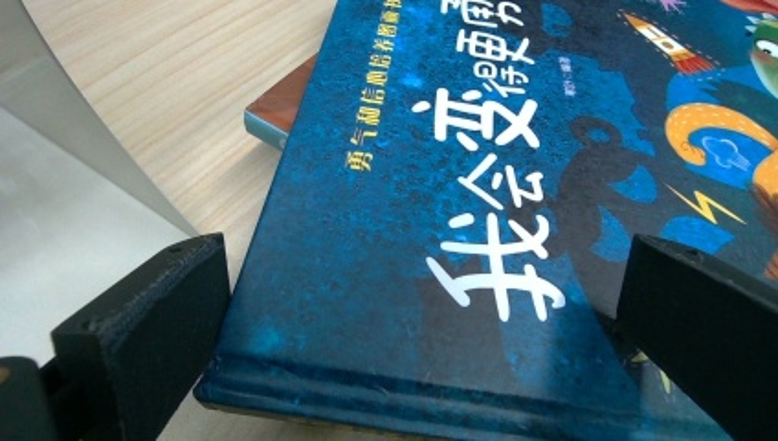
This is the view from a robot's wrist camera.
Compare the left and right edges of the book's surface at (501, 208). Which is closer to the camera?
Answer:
the left edge
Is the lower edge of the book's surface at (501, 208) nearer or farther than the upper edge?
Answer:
nearer
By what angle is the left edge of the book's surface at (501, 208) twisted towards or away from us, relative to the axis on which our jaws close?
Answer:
towards us by 6°
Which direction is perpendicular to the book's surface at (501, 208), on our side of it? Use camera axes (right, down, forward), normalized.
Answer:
(0.10, -0.52, -0.85)
